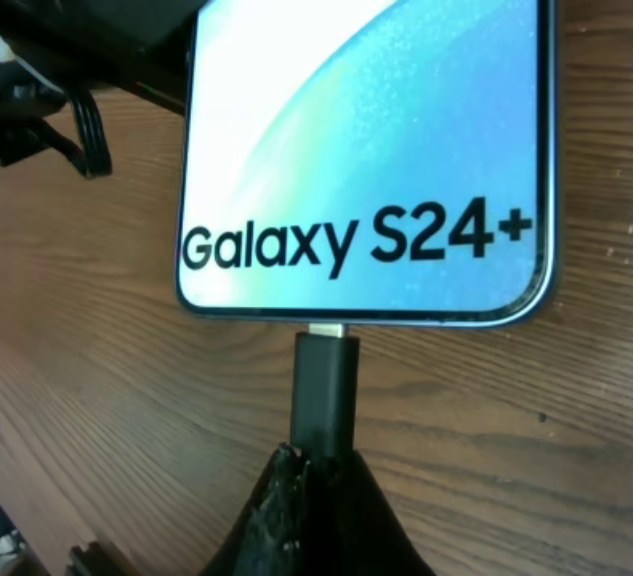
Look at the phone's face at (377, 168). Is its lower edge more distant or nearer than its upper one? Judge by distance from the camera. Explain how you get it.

Normal (right, down, forward): (-0.53, -0.12, -0.84)
Result: nearer

